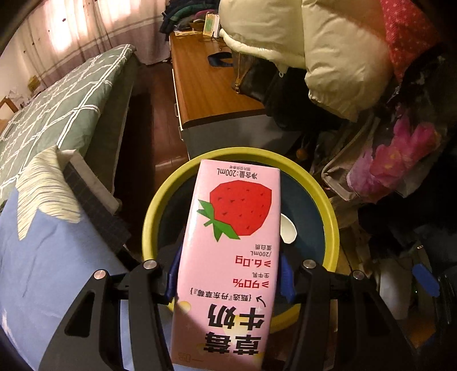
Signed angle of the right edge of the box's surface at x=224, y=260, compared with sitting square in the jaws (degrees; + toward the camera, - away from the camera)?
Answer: 0
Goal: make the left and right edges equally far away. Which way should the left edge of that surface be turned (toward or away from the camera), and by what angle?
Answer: 0°
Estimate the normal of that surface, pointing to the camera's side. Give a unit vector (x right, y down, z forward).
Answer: x=0.02, y=-0.44, z=-0.90
